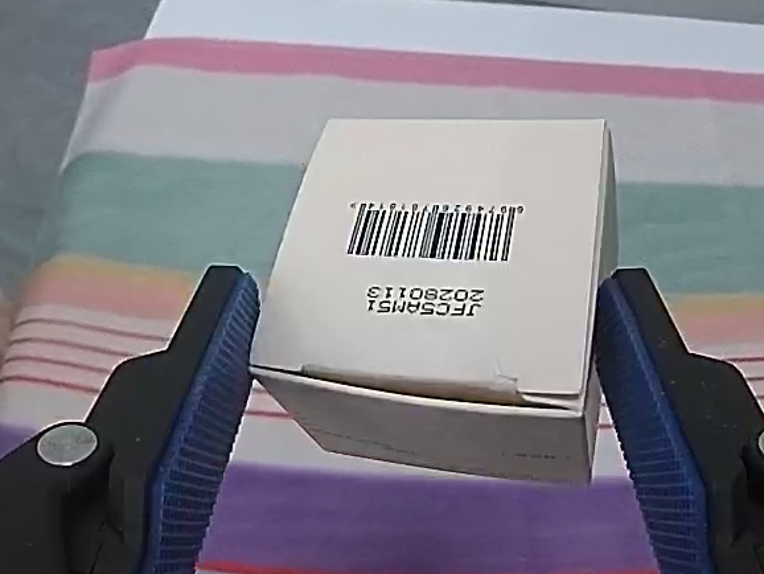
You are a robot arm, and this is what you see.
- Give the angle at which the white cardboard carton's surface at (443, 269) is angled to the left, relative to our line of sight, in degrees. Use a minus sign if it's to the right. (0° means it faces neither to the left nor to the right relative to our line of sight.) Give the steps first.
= Normal (right, down, forward): [-0.24, -0.46, -0.85]
Result: 12
